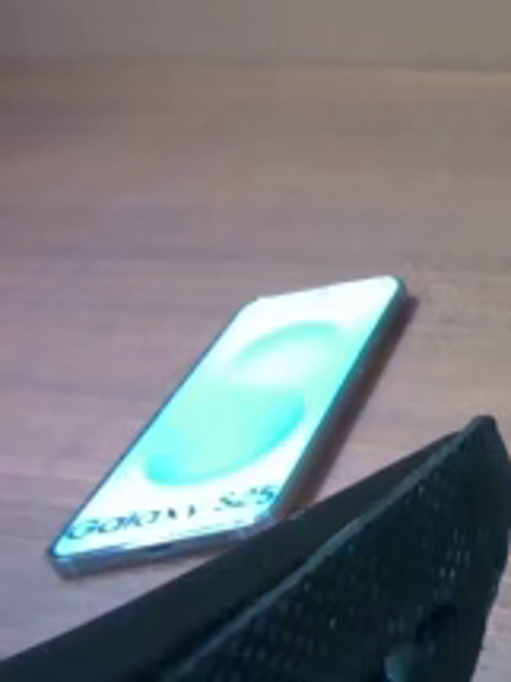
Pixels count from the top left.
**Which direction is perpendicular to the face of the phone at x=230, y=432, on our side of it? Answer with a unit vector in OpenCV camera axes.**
(-0.37, -0.81, -0.45)

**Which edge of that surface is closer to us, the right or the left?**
Right

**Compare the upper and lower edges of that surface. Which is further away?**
Upper

